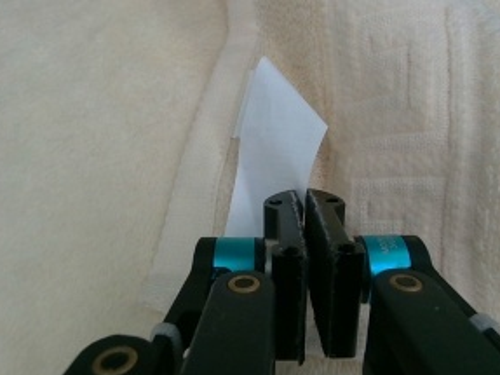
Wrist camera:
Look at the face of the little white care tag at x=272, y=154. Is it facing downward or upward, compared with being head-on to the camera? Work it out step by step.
Normal (right, down, forward): [-0.08, -0.37, -0.92]
Result: Up.
